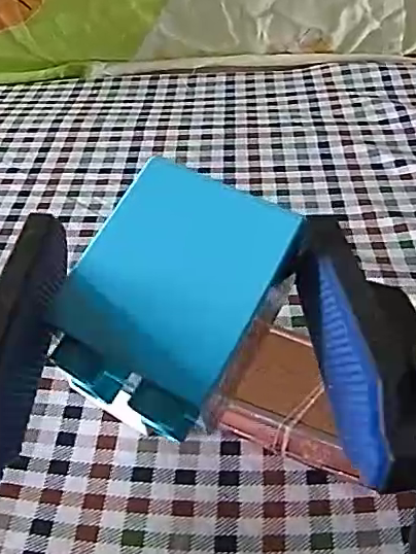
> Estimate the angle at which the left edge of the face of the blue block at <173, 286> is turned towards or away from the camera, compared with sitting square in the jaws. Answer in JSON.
{"direction": "away", "degrees": 5}
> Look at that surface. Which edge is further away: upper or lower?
The upper edge.
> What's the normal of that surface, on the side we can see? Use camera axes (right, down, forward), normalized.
(-0.04, -0.38, -0.93)
